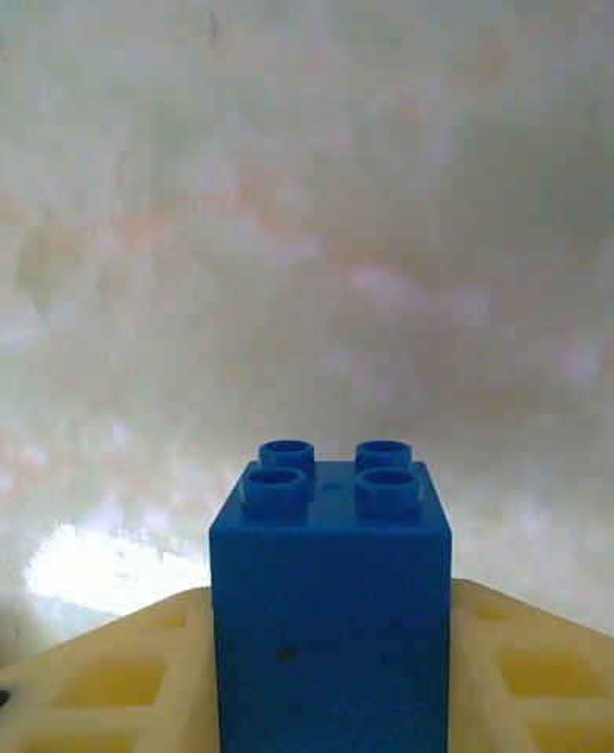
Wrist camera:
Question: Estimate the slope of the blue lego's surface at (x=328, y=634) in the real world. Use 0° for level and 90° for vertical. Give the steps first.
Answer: Normal (right, down, forward): [-0.04, 0.13, -0.99]
Up: [-0.06, 0.08, -0.99]
Result: 3 deg

